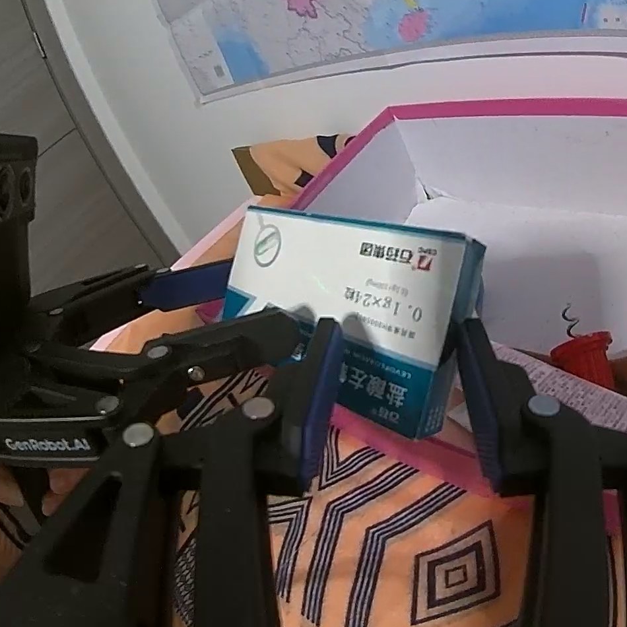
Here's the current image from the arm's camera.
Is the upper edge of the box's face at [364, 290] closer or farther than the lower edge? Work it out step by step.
Normal (right, down, forward): [-0.70, -0.08, -0.71]
Result: Farther
